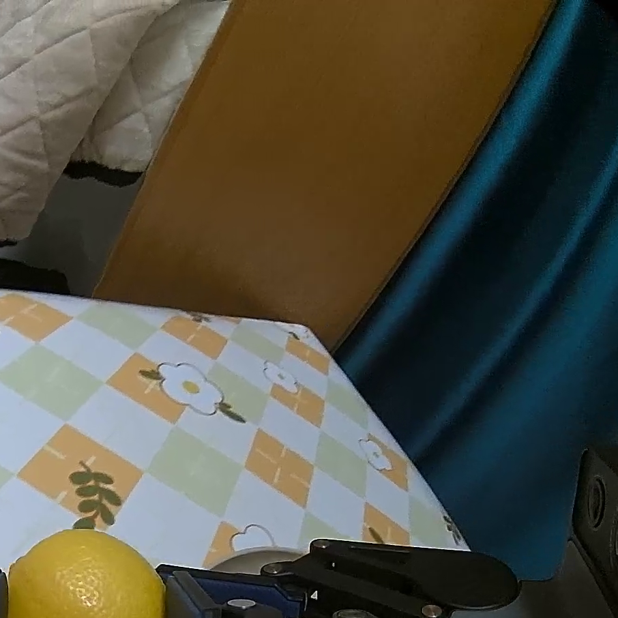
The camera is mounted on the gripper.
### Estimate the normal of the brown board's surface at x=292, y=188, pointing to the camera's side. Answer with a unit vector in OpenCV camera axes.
[0.19, 0.47, -0.86]

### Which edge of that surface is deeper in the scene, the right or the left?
The right edge.

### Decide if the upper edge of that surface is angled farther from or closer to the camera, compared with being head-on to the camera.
Closer to the camera.

